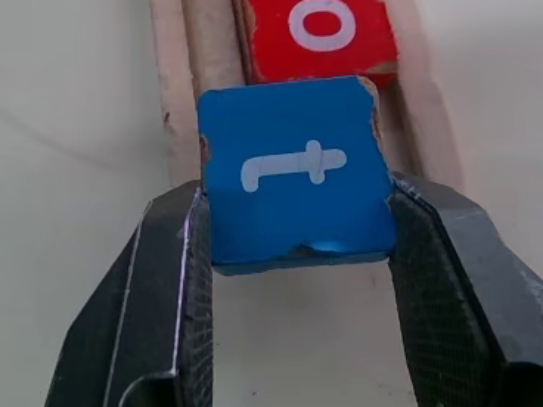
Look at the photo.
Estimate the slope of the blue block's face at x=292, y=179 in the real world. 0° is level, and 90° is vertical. 8°.
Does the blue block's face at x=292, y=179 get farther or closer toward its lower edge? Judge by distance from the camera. Closer.
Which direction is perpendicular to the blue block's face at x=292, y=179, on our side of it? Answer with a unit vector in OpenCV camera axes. [-0.06, -0.38, -0.92]
